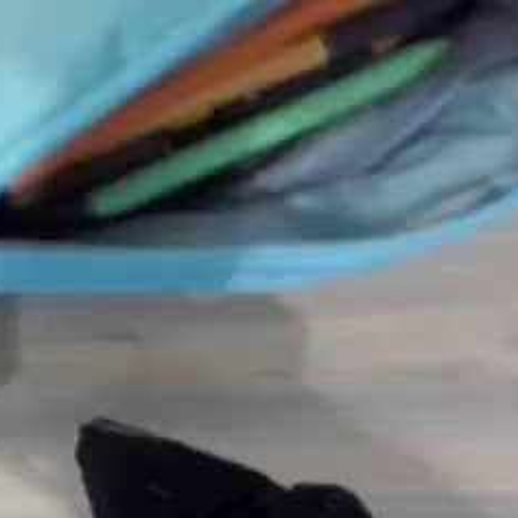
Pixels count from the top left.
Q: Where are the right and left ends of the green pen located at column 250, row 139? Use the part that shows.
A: column 450, row 49 and column 86, row 213
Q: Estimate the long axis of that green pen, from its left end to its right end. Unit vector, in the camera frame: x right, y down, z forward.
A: (0.90, -0.38, 0.20)
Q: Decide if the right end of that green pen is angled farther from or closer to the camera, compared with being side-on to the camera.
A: Farther
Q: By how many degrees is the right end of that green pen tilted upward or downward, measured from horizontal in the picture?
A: Up by 24°
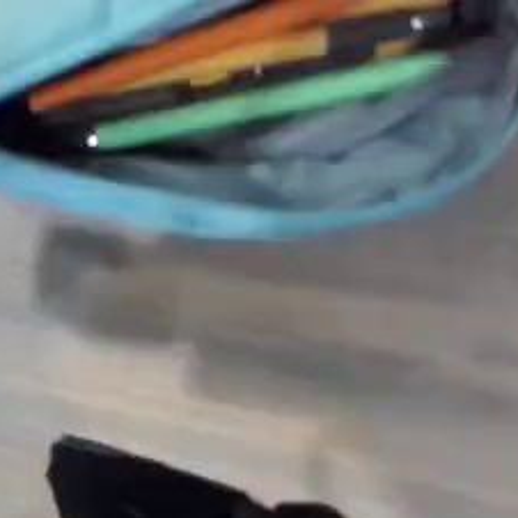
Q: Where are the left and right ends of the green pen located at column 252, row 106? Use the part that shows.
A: column 85, row 142 and column 450, row 64
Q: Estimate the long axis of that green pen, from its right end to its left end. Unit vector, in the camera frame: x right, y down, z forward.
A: (-0.99, 0.11, 0.02)
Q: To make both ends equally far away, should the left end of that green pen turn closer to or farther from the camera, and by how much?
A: Turn it closer to the camera by 1°
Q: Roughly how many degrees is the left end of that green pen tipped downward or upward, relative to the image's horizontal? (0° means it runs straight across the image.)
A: Down by 12°
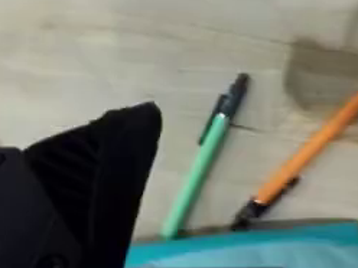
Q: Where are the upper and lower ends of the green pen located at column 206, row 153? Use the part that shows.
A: column 242, row 72 and column 168, row 239
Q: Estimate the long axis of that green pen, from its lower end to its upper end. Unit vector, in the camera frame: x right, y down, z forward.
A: (0.35, -0.85, -0.40)
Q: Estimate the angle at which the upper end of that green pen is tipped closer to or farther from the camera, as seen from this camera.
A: Closer by 25°
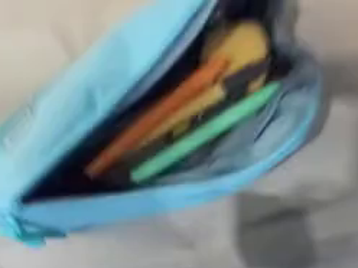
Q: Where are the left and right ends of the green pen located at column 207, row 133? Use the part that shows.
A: column 131, row 180 and column 281, row 85
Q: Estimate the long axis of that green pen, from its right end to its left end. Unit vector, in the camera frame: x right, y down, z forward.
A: (-0.83, 0.54, 0.14)
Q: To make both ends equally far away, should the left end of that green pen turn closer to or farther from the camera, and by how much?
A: Turn it closer to the camera by 5°
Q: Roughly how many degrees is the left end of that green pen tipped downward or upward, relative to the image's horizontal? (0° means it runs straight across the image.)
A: Down by 32°
